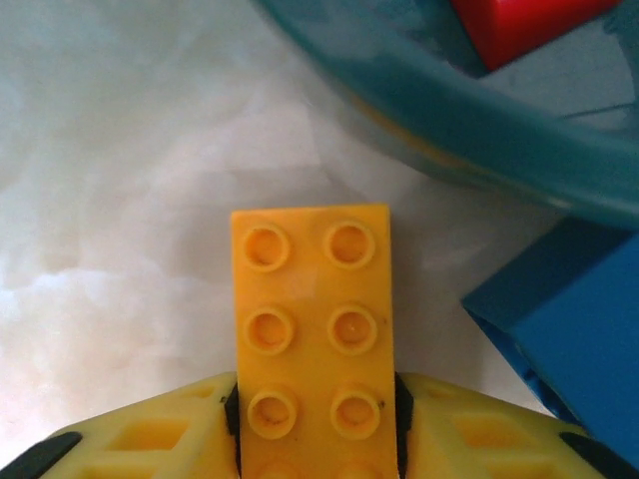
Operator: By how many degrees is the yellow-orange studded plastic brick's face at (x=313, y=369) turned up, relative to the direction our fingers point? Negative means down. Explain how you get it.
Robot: Normal (right, down, forward): x=-0.07, y=0.00, z=-1.00
Fingers: x=0.00, y=-0.43, z=0.91
Result: 25
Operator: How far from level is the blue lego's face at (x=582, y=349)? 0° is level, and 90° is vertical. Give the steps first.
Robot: Normal (right, down, forward): x=-0.13, y=-0.02, z=-0.99
Up: x=-0.09, y=-0.01, z=-1.00
Result: 2 degrees
